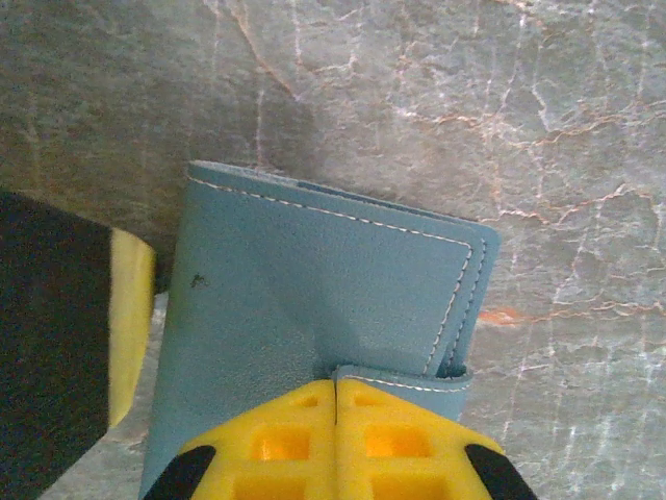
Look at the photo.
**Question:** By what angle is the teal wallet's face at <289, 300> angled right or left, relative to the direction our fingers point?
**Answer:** 5° right

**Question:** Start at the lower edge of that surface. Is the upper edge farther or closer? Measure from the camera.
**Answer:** closer

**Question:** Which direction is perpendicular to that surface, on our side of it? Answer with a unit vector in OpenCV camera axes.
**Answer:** x=0.08, y=0.29, z=-0.96

